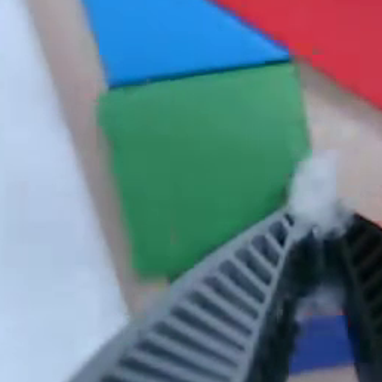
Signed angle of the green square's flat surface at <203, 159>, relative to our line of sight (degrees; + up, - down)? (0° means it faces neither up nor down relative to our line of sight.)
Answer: -20
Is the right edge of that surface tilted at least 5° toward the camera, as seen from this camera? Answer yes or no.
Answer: yes
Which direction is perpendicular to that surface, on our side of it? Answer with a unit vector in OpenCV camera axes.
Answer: x=-0.24, y=0.38, z=-0.89
